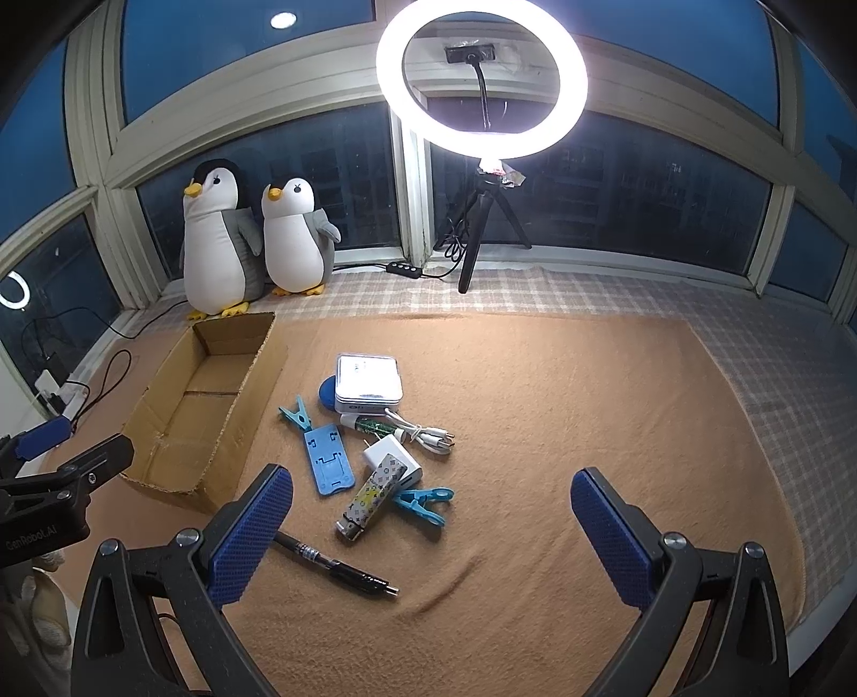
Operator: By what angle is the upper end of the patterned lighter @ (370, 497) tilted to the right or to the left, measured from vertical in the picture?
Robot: 35 degrees right
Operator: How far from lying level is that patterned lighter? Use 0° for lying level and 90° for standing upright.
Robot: 23 degrees
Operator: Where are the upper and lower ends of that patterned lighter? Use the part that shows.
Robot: (397, 458) and (343, 536)
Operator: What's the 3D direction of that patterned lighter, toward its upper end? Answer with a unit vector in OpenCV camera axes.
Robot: (0.56, -0.79, 0.27)
